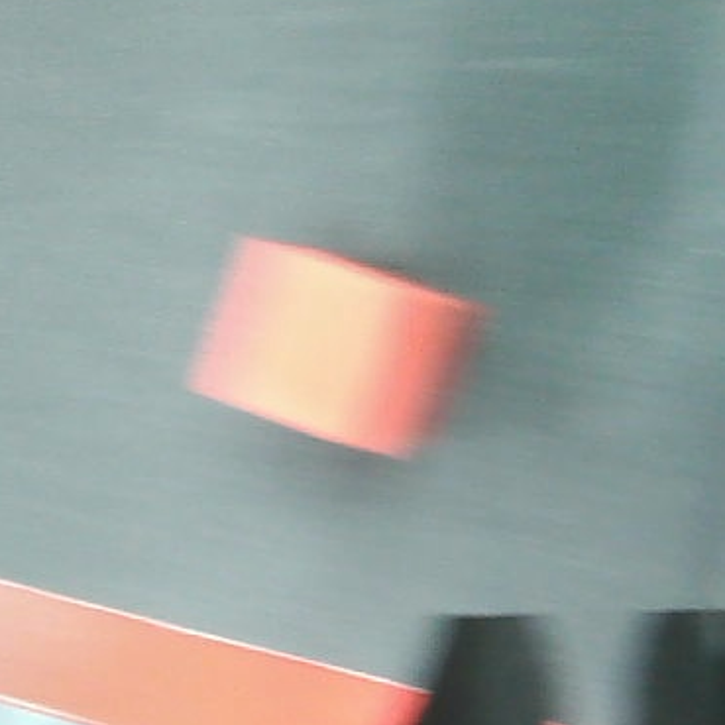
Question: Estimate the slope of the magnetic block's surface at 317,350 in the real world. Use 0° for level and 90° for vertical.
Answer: 1 degree

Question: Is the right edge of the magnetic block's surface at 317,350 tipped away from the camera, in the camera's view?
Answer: no

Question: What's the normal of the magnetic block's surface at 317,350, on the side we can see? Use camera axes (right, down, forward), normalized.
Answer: (-0.31, -0.01, -0.95)

